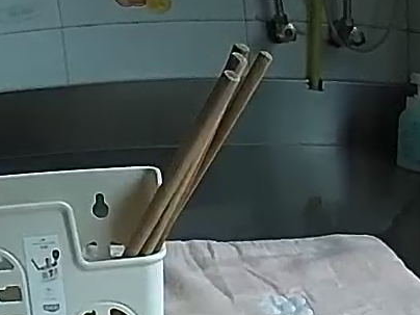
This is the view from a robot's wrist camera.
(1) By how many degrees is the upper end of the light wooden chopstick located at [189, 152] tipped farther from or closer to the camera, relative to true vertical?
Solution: 24° closer to the camera
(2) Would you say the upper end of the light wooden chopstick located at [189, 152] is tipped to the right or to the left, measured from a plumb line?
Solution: to the right
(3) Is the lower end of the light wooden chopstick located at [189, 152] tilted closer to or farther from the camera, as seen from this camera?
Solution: farther from the camera
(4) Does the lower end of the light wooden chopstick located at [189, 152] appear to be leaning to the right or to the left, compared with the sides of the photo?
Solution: to the left
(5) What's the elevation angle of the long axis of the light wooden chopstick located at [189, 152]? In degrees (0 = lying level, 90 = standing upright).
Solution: 55°
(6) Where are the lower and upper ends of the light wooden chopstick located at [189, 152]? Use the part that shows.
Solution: [128, 256] and [247, 47]
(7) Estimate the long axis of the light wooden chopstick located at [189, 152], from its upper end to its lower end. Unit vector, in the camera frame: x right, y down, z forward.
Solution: (-0.45, 0.72, 0.54)
